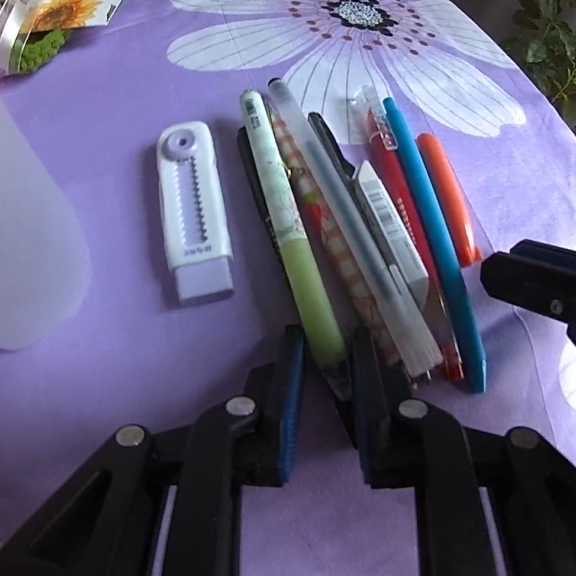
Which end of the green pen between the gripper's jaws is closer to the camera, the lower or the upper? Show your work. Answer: Ends: upper (x=247, y=90); lower (x=345, y=399)
Axis, lower to upper (right, down, forward): (-0.28, -0.93, 0.25)
Result: Lower
